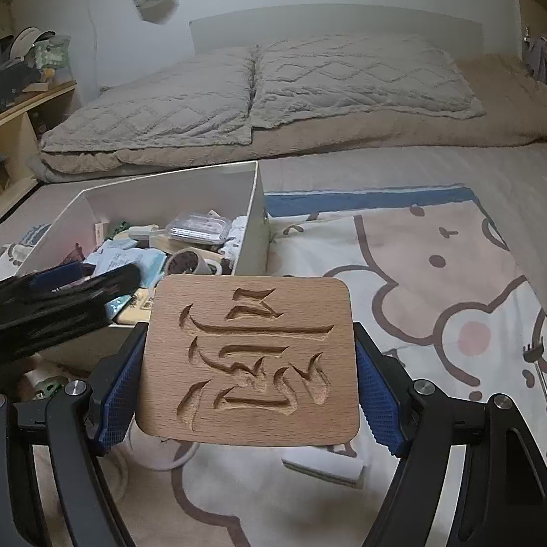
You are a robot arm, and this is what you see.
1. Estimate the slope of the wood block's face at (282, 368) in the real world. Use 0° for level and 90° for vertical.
18°
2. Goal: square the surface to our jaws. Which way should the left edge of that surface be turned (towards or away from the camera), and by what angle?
turn it towards the camera by 3°
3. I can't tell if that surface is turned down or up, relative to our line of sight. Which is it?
up
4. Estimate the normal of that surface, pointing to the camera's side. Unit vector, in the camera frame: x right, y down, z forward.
(0.03, -0.48, -0.88)
